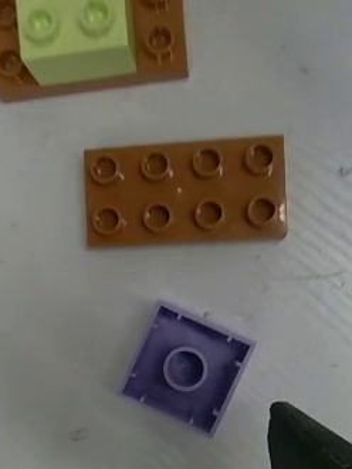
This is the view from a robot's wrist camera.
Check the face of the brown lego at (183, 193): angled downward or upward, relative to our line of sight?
up

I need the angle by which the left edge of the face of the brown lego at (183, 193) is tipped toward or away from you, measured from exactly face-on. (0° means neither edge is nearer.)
away by 4°

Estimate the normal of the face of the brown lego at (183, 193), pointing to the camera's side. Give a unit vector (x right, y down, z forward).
[-0.08, -0.14, -0.99]

